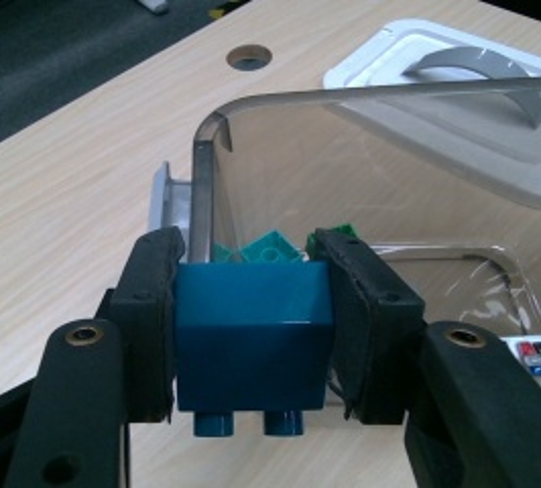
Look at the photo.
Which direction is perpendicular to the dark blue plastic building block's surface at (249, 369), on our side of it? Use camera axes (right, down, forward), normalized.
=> (0.14, 0.37, -0.92)
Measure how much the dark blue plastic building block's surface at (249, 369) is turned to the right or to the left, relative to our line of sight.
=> right by 6°
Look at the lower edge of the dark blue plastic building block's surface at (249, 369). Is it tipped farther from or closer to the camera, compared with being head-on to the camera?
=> farther
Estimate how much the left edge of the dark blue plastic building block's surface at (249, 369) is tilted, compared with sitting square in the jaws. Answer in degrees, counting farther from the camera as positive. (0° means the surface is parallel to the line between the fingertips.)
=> -1
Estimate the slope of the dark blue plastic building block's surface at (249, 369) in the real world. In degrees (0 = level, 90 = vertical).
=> 56°
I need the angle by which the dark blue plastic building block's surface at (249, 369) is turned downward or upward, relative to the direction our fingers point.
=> down by 4°
